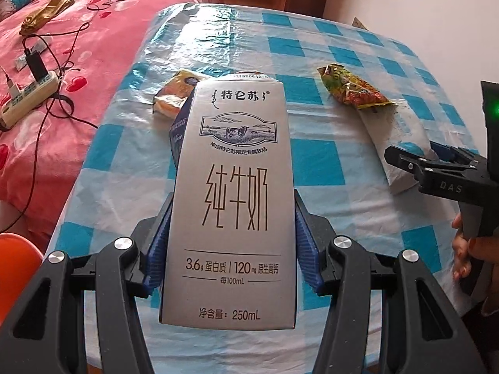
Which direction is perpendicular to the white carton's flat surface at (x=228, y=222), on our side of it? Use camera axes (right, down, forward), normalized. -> [0.14, -0.34, -0.93]
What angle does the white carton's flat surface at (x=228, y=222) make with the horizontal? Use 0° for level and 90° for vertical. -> 6°.
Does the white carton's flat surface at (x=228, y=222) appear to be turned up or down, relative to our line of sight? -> Up.
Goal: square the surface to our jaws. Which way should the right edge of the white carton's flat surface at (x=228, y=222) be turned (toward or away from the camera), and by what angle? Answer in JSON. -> {"turn": "toward", "degrees": 4}
